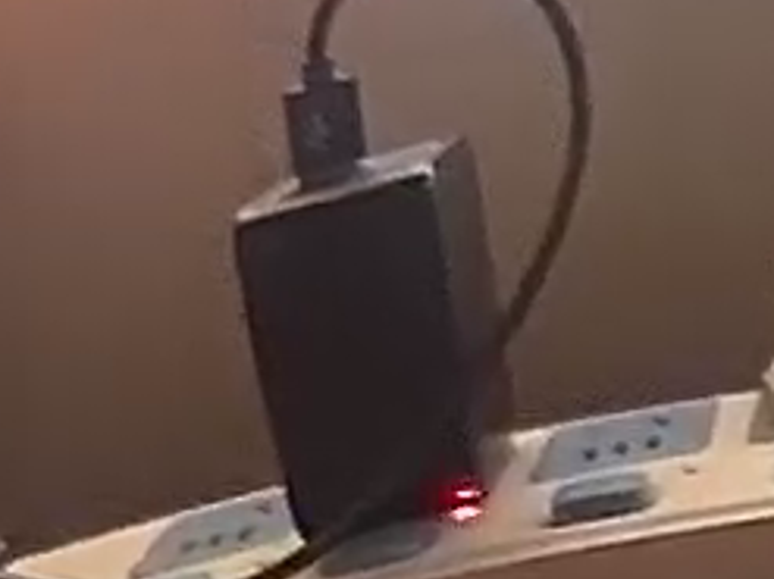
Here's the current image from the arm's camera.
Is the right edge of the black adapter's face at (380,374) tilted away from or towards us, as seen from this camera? towards us
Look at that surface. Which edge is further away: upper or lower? the lower edge
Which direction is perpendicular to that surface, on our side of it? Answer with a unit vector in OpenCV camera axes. (-0.14, 0.20, -0.97)
